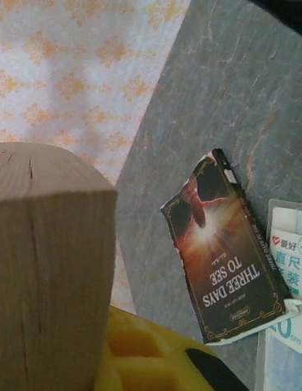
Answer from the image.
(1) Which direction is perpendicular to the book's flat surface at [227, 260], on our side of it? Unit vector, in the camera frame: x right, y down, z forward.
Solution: x=-0.90, y=-0.03, z=-0.43
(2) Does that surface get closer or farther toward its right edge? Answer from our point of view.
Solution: closer
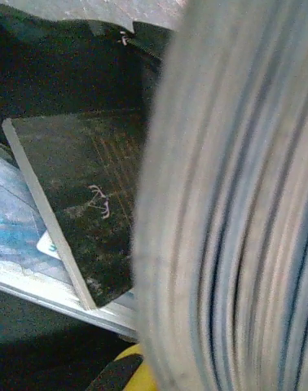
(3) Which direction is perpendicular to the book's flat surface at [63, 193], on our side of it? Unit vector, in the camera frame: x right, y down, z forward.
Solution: x=0.67, y=-0.17, z=-0.73
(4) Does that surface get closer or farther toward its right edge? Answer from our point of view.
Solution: farther
